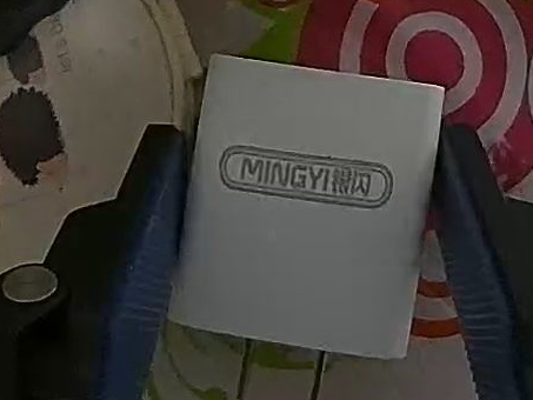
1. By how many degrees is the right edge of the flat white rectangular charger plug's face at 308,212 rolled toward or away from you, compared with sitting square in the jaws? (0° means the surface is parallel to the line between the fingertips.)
Toward by 6°
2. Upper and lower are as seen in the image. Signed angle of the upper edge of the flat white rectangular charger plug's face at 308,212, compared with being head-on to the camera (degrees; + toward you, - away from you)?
7
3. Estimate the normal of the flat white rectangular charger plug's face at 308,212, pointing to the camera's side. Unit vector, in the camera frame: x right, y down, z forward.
[-0.16, 0.10, -0.98]
